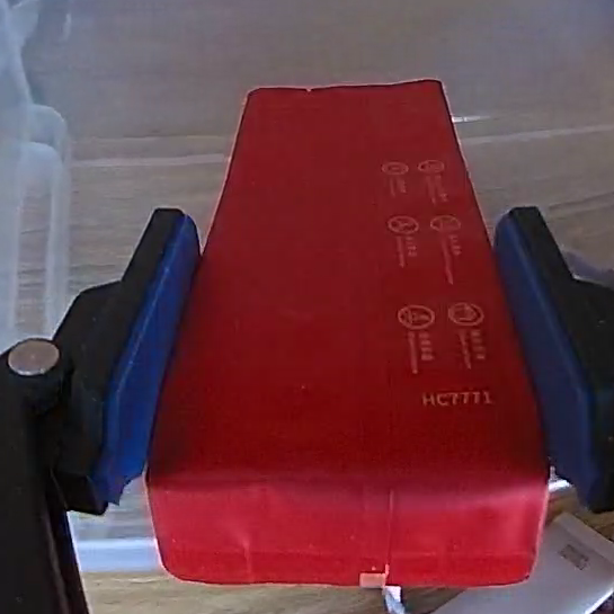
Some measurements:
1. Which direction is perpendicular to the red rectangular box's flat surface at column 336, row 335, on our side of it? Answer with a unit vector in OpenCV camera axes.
[-0.05, -0.73, -0.68]
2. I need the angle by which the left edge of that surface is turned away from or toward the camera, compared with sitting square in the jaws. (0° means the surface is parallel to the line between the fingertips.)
Away from the camera by 2°.
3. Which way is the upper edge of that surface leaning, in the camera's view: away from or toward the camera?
Away from the camera.
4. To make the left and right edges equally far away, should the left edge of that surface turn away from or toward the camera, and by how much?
Turn it toward the camera by 2°.
